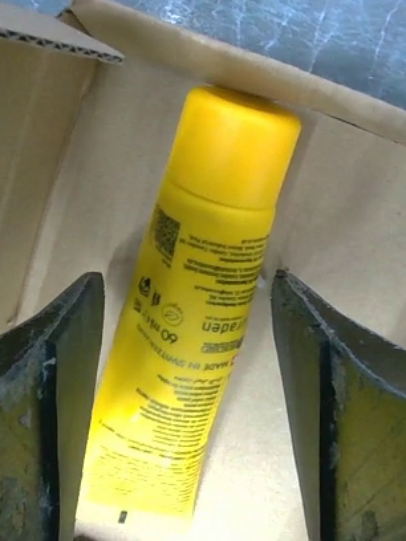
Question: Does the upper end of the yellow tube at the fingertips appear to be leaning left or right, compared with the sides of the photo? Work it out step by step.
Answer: Ends: upper x=247, y=95; lower x=122, y=524
Result: Right.

